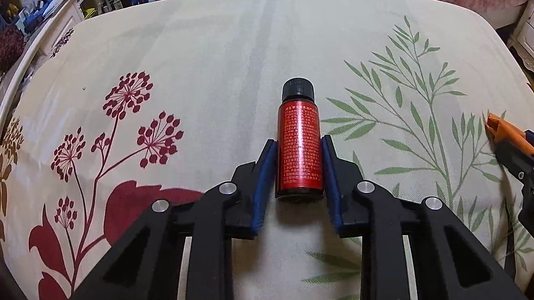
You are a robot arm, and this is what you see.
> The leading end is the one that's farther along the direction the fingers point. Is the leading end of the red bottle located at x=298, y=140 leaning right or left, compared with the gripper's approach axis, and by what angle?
0 degrees.
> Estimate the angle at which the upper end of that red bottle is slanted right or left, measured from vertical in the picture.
1 degree left.
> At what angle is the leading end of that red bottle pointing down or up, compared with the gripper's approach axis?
30 degrees up.
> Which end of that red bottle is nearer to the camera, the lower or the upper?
Lower.
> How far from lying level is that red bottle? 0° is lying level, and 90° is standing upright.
6 degrees.
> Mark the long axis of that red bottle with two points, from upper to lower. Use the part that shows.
x=297, y=78 and x=299, y=201
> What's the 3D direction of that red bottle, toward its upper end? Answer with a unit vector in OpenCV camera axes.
(0.07, -0.87, 0.49)
